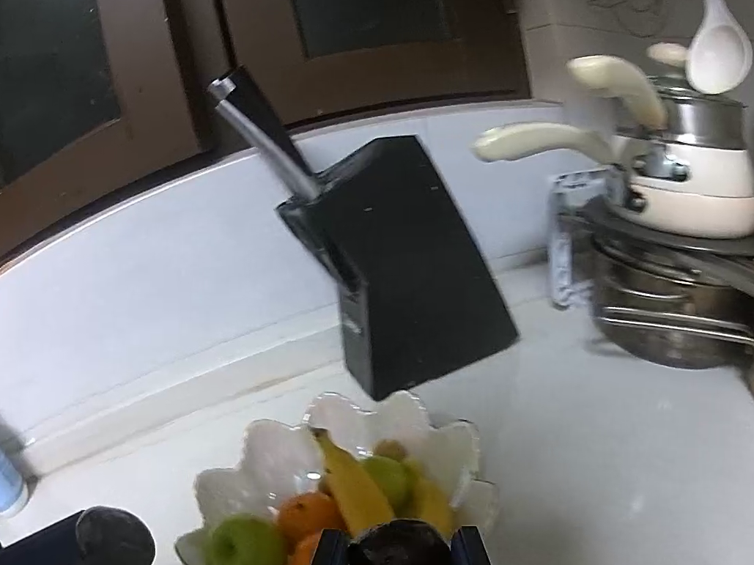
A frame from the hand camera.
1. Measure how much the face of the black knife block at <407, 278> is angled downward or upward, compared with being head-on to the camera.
Downward by 18 degrees
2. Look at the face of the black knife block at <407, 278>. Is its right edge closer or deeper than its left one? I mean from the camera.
Deeper
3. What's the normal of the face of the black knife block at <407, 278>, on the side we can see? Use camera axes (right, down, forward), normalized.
x=0.37, y=0.28, z=-0.89
